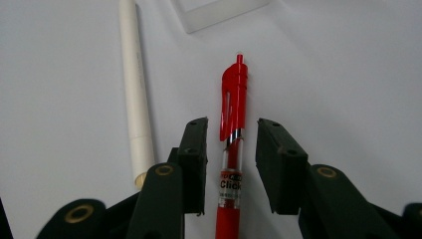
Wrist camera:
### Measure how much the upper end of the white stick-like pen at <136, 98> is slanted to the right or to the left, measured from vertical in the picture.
6 deg left

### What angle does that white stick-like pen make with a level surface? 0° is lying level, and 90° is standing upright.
0 deg

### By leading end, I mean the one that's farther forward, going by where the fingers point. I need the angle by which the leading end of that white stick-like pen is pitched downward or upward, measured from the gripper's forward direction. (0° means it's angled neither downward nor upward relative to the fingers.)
52 deg up

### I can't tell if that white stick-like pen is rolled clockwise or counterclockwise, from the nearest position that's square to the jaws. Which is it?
CCW

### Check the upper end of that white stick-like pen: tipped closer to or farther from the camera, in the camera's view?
Farther

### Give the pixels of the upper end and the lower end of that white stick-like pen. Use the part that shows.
<127, 0> and <145, 187>

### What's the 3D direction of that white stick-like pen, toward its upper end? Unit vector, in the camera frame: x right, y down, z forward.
(-0.21, -0.92, 0.34)

